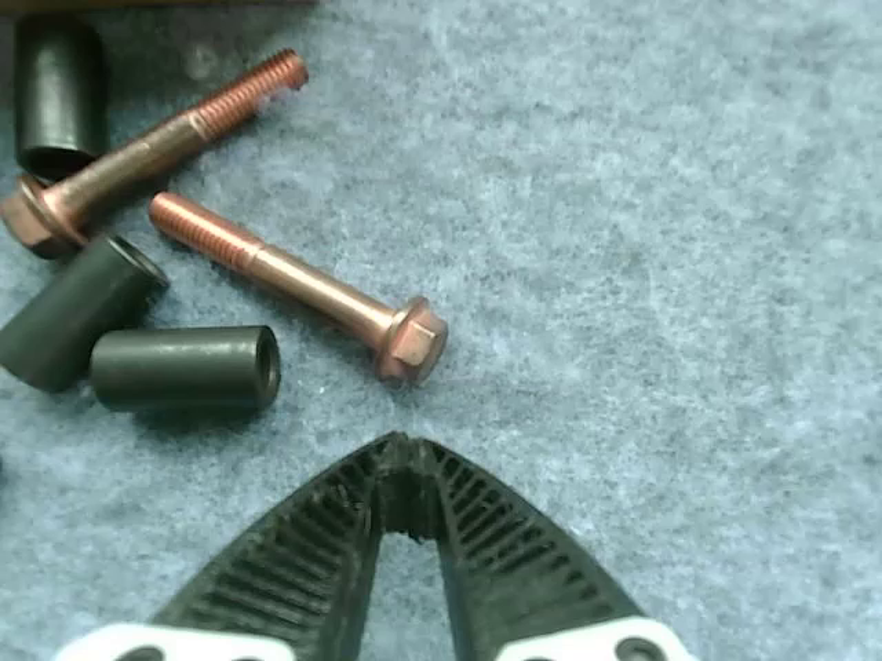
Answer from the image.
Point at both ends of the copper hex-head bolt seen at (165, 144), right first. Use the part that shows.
(302, 60) and (15, 237)
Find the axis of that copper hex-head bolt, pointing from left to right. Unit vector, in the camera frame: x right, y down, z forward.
[0.77, -0.60, 0.20]
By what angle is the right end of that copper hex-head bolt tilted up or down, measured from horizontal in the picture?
up by 32°
